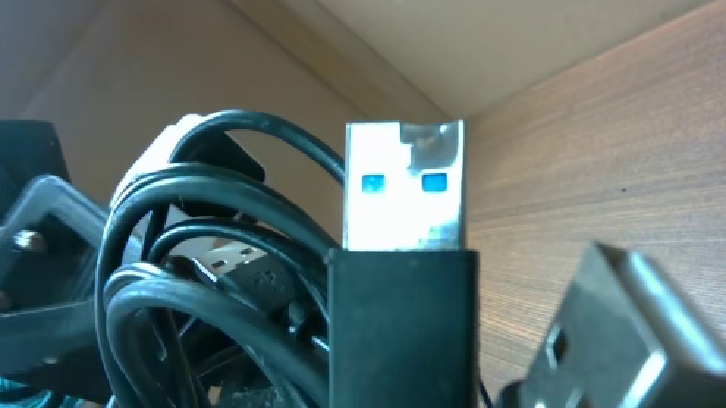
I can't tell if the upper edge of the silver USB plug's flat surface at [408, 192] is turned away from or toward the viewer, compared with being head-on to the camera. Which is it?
away from the viewer
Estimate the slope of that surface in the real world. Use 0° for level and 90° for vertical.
64°
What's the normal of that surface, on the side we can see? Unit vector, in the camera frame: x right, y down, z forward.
(-0.12, -0.29, -0.95)
